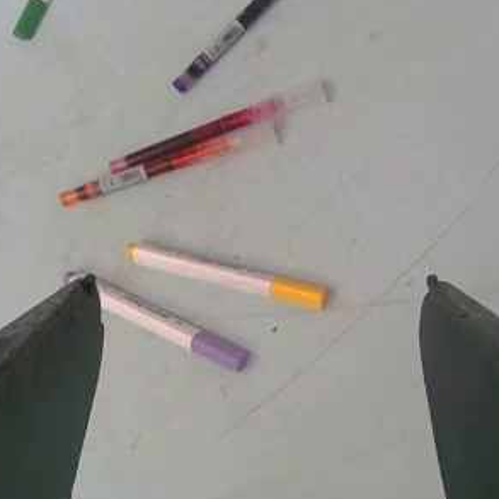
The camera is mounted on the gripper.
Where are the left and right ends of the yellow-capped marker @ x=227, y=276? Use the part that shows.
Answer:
x=125, y=250 and x=328, y=301
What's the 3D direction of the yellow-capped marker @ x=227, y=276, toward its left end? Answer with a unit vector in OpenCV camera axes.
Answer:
[-0.93, -0.22, 0.31]
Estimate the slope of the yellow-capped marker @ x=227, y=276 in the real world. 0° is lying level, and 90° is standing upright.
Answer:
0°
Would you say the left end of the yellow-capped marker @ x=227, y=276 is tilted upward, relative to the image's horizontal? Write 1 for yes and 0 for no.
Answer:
1
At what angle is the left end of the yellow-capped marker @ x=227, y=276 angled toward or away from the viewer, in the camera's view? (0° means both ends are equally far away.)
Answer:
20° away
